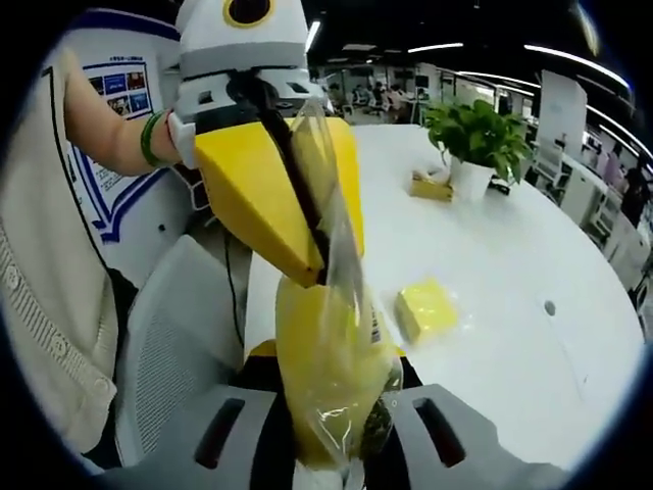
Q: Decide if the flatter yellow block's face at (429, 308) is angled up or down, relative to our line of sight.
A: up
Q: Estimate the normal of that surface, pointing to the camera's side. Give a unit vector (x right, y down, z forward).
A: (-0.07, -0.73, -0.68)
